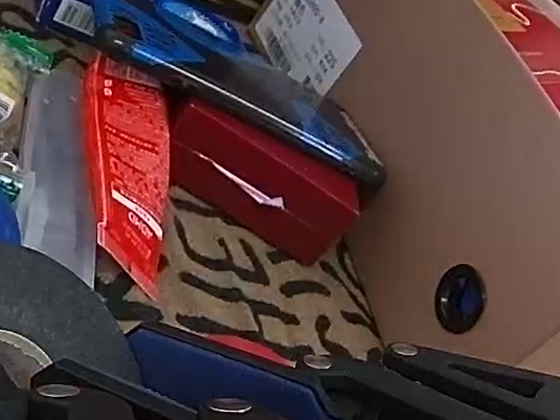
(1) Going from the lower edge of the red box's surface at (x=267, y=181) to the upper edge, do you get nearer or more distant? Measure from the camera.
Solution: Nearer
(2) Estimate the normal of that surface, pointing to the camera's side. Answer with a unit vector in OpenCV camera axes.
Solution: x=0.06, y=0.52, z=-0.85
